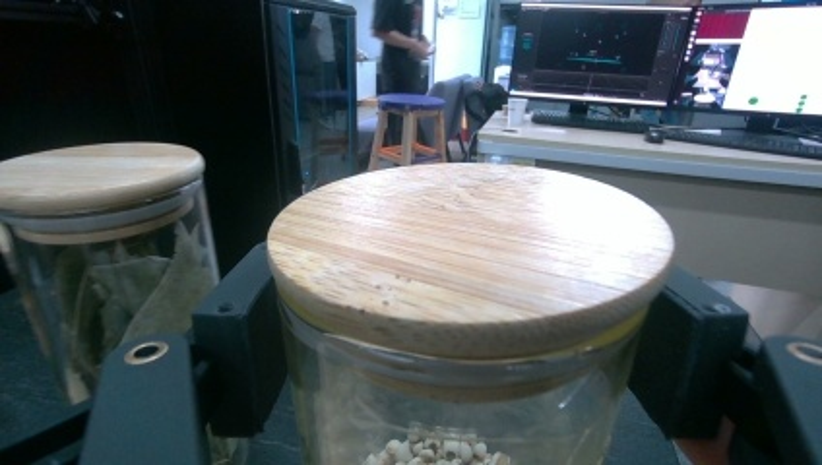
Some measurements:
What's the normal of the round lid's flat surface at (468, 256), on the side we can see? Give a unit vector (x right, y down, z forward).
(-0.02, -0.89, -0.46)
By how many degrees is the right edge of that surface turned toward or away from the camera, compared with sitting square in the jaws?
Toward by 1°.
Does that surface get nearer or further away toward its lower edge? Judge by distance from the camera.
Nearer.
